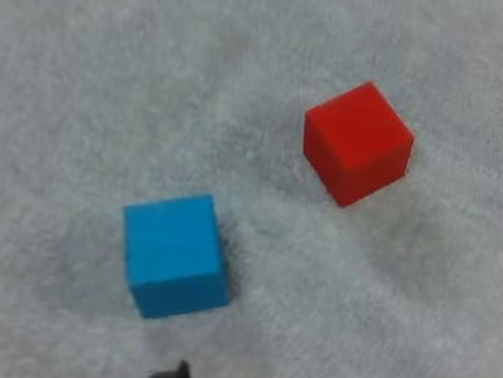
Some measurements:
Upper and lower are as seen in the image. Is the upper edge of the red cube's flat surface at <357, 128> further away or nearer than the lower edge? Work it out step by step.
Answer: Normal (right, down, forward): x=-0.03, y=-0.51, z=-0.86
Result: Further away.
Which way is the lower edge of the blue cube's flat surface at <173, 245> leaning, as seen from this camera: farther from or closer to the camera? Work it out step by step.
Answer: Normal (right, down, forward): x=-0.05, y=-0.47, z=-0.88
Result: Closer to the camera.
